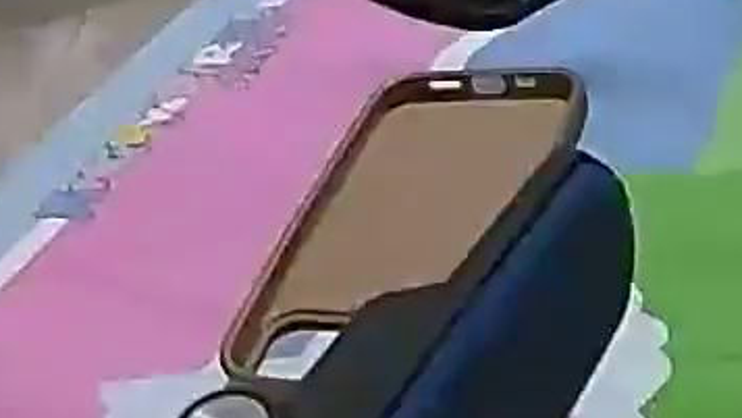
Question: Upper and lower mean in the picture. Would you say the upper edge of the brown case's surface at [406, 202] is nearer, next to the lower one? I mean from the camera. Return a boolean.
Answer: False

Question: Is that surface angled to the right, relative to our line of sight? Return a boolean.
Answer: False

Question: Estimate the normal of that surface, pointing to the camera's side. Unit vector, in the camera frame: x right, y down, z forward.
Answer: x=-0.31, y=-0.80, z=-0.52

